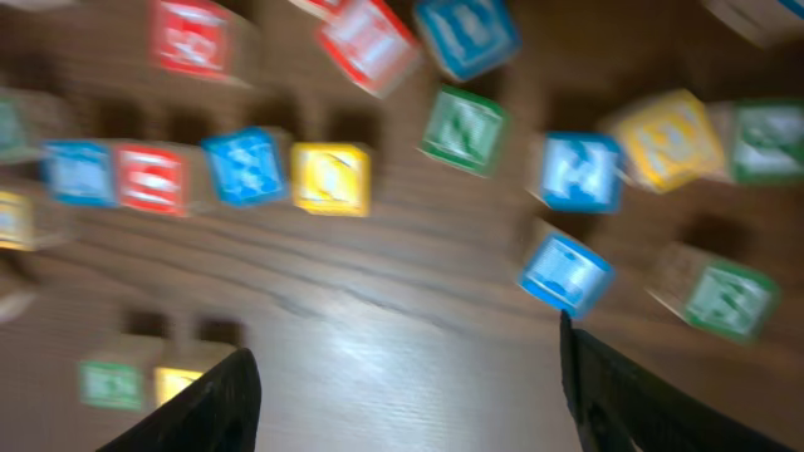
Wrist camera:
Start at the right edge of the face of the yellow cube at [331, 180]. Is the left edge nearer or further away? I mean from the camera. further away
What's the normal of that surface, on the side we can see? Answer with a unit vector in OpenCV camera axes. (-0.10, 0.23, -0.97)
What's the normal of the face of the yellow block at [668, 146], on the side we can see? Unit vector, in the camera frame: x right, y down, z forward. (-0.09, 0.22, -0.97)
